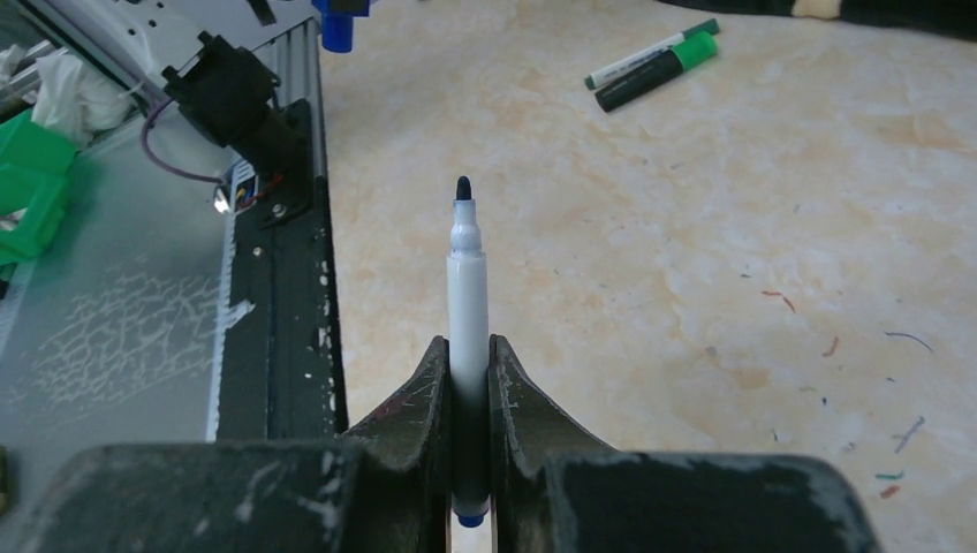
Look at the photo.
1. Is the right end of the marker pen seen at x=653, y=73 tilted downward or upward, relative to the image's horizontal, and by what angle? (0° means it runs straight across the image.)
30° up.
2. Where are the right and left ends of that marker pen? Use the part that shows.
x=713, y=39 and x=599, y=105
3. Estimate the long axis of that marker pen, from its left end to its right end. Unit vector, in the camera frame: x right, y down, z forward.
(0.87, -0.47, -0.17)
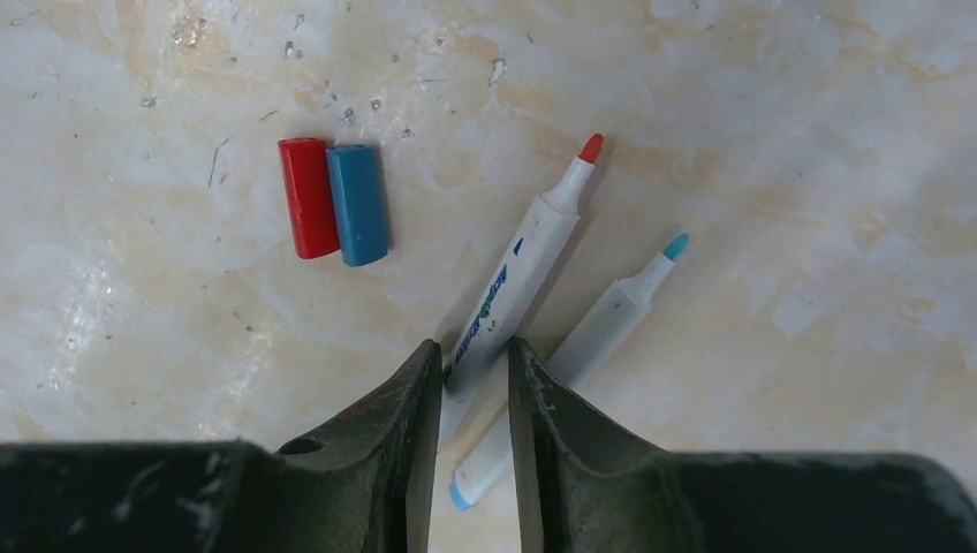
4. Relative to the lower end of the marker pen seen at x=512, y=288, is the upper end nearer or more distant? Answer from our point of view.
Nearer.
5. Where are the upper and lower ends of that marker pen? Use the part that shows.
x=597, y=133 and x=428, y=442
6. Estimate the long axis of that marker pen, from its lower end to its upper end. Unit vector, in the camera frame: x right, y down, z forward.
(0.43, -0.82, -0.38)
